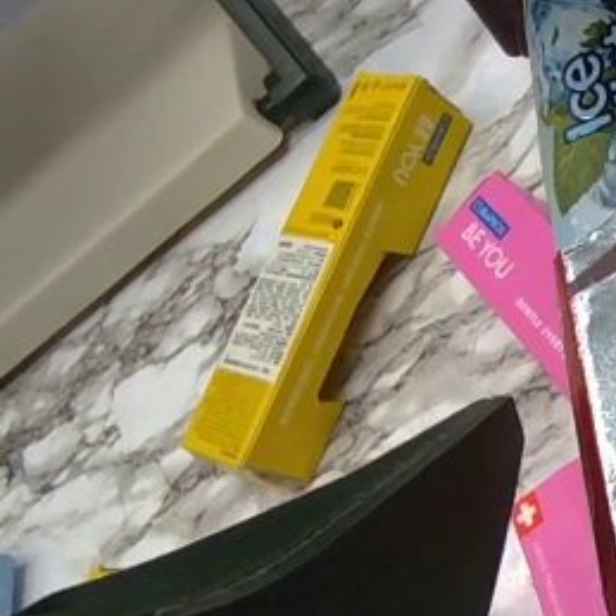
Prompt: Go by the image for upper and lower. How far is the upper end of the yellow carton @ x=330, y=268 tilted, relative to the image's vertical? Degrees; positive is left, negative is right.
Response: -27

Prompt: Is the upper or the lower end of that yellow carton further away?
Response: the upper end

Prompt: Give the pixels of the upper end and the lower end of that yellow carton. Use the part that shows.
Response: x=425, y=81 and x=230, y=466

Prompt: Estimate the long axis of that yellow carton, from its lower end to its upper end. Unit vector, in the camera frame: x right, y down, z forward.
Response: x=0.42, y=-0.90, z=0.10

